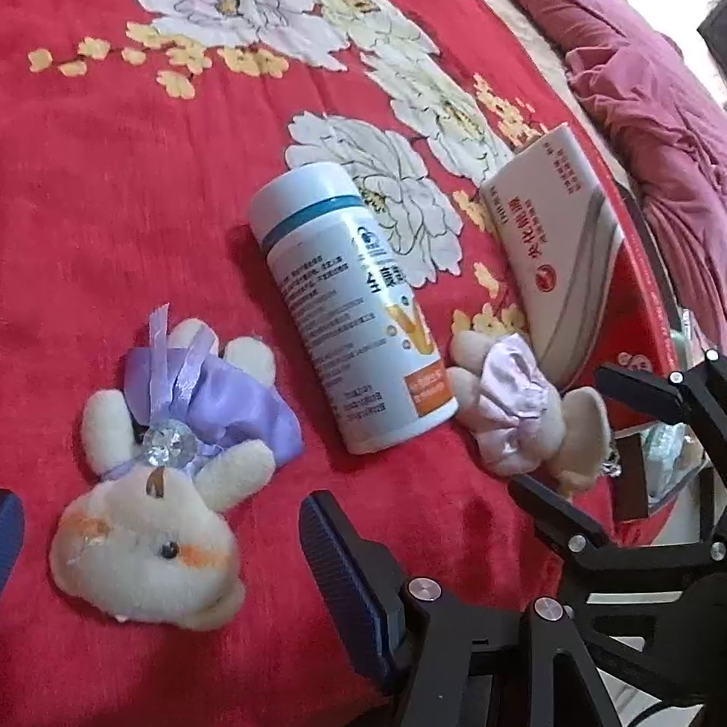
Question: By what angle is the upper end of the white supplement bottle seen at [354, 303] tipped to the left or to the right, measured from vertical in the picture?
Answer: 24° left

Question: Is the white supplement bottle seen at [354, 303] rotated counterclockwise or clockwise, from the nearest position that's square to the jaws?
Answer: CCW

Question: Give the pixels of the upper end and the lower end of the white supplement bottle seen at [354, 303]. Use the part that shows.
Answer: [287, 171] and [408, 441]

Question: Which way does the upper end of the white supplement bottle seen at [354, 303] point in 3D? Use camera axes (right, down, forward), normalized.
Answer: [-0.38, -0.92, 0.00]

